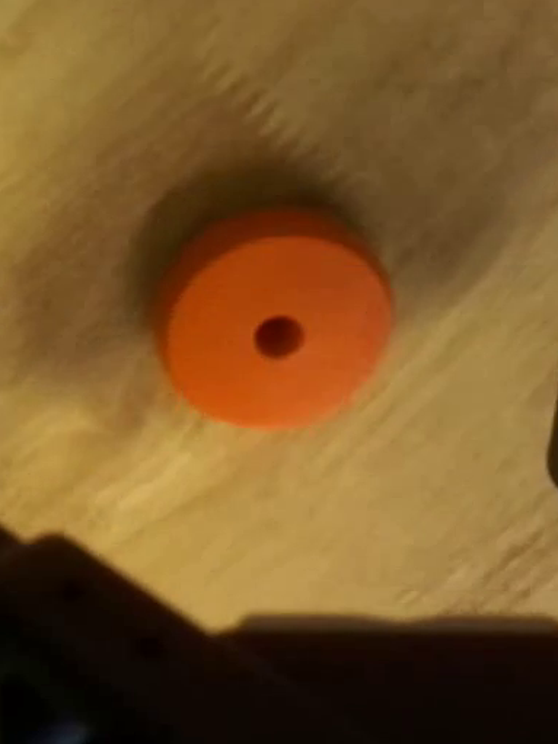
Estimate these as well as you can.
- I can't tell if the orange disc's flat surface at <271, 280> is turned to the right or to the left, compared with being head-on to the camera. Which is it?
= right
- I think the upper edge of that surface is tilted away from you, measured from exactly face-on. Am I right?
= nope
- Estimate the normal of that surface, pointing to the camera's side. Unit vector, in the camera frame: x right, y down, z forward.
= (0.18, 0.48, -0.86)
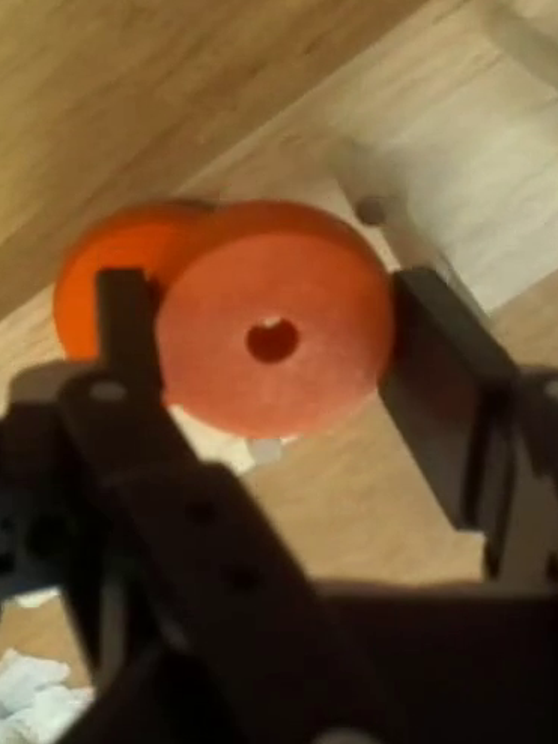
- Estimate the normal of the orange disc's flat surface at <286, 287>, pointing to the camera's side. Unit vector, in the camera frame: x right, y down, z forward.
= (0.15, 0.41, -0.90)
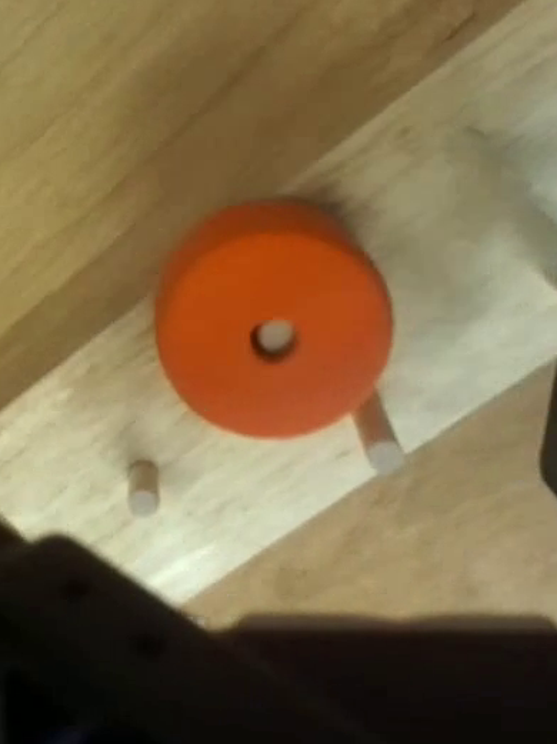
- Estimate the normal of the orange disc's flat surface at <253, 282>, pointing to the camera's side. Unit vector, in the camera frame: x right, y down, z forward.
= (0.04, 0.38, -0.92)
